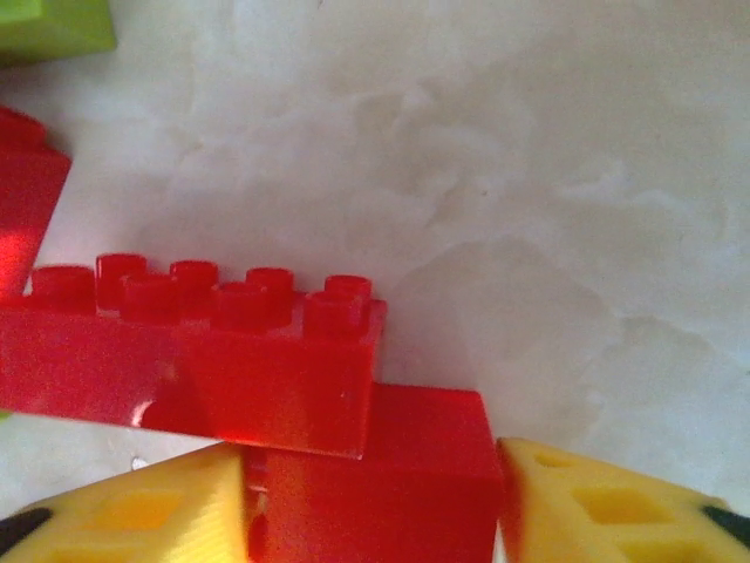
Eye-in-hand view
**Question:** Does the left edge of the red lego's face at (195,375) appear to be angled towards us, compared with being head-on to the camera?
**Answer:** no

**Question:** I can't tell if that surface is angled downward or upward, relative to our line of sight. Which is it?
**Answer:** downward

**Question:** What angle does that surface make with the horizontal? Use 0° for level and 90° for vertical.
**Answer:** 3 degrees

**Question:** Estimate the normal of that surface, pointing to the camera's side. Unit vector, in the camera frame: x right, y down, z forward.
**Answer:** (-0.07, 0.14, -0.99)

